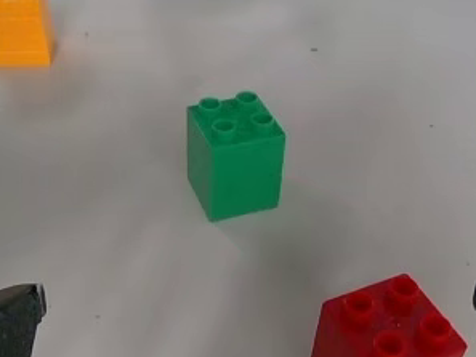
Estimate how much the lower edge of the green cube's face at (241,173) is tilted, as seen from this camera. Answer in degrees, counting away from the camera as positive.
38
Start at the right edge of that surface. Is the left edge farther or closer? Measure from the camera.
closer
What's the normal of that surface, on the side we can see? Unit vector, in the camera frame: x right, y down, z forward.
(0.33, 0.58, -0.74)
